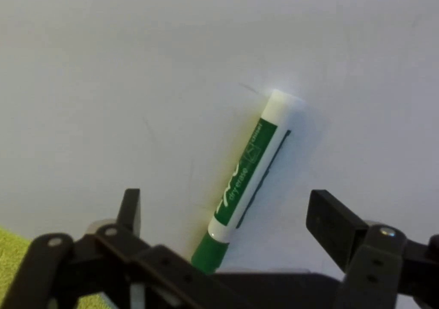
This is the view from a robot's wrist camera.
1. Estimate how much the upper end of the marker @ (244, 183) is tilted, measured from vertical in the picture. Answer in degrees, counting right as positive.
26
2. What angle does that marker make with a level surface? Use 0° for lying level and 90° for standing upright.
0 deg
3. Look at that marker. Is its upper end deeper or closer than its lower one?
closer
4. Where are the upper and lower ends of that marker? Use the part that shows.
(288, 93) and (201, 270)
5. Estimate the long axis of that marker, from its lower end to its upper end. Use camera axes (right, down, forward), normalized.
x=0.40, y=-0.89, z=-0.22
